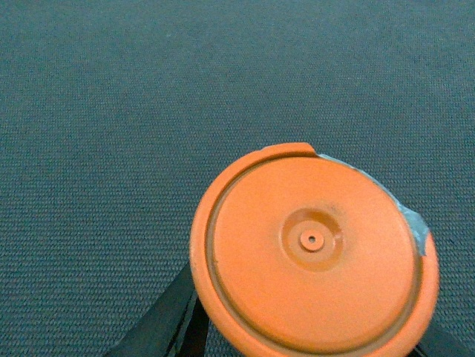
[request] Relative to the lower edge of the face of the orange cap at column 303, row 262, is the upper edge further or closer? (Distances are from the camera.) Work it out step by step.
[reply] Normal (right, down, forward): (-0.02, -0.40, -0.92)
Result: Further
